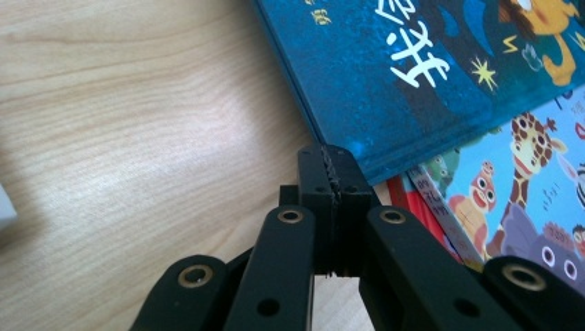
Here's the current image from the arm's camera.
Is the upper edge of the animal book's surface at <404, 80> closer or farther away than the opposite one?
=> Farther away.
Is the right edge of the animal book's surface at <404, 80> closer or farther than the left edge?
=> Farther.
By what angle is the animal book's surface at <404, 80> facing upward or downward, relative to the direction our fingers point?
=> Upward by 33 deg.
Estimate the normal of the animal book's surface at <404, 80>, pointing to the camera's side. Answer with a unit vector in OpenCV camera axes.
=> (0.25, -0.26, -0.93)
